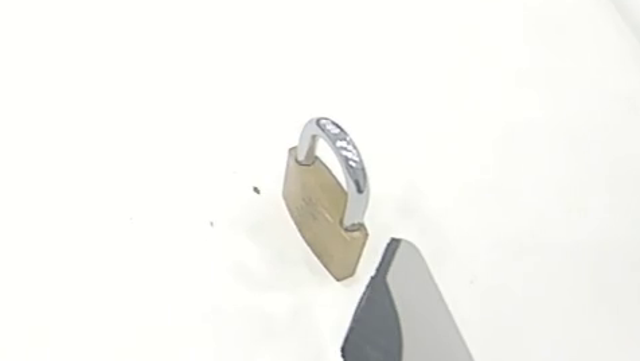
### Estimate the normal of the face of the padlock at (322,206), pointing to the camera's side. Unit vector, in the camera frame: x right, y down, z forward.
(-0.84, 0.31, -0.44)

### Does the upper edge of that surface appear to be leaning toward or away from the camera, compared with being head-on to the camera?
toward

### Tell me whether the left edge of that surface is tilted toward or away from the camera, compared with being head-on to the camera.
away

